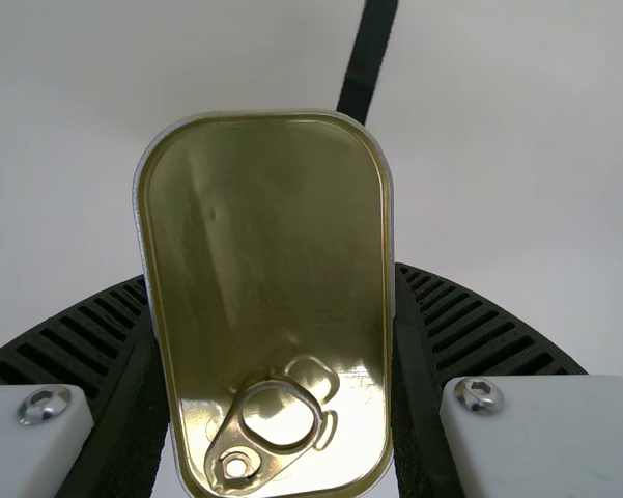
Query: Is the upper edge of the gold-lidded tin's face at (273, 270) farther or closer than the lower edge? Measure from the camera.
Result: Closer.
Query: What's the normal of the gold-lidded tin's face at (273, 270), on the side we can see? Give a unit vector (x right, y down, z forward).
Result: (0.10, 0.11, -0.99)
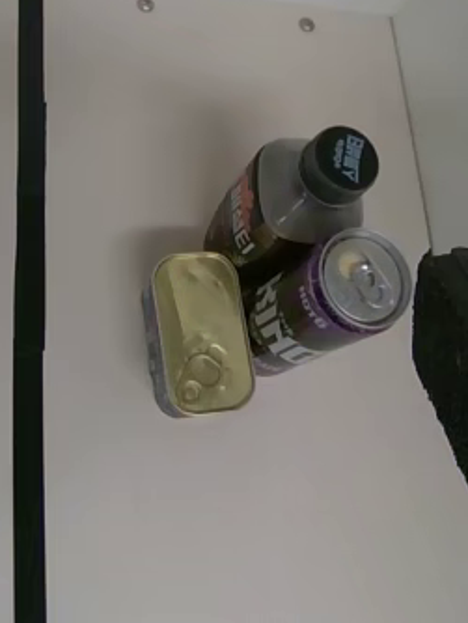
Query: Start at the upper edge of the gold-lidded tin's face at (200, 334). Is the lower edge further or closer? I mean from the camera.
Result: Closer.
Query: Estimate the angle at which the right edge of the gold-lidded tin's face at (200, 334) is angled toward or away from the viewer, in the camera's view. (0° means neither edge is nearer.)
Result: Away from the viewer by 13°.
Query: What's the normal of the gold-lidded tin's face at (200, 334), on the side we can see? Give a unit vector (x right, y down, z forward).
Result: (0.26, -0.19, -0.95)
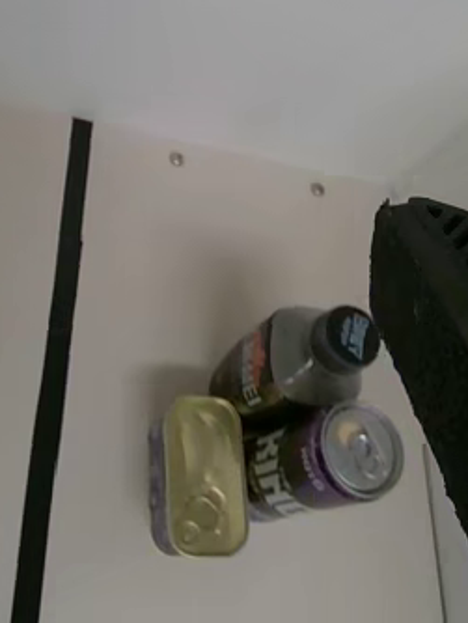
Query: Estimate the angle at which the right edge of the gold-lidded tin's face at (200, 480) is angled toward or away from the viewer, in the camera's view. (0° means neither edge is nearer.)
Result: Away from the viewer by 17°.
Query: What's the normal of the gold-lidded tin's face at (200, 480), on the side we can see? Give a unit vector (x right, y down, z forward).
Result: (0.32, -0.30, -0.90)
